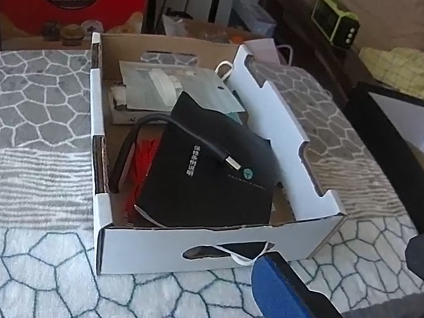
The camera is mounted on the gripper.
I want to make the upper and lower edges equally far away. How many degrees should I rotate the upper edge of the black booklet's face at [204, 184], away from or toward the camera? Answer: Turn it toward the camera by 38°.
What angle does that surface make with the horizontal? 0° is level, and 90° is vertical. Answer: 6°.
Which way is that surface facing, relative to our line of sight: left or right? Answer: Right.
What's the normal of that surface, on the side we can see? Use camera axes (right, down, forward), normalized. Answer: (0.35, -0.64, -0.69)
